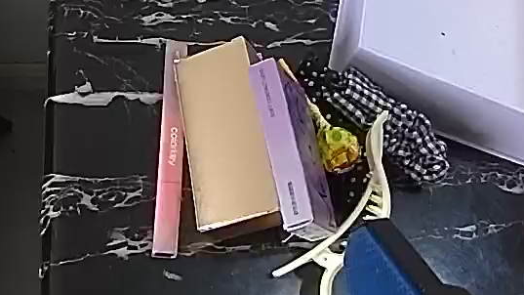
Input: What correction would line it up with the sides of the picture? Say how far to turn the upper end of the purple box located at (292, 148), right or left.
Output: Turn it right by 13 degrees
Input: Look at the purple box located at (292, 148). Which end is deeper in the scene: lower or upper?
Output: The upper end
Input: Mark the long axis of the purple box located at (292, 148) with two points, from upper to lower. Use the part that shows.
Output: (269, 58) and (312, 239)
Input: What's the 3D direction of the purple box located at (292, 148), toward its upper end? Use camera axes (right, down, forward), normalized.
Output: [-0.21, -0.92, 0.34]
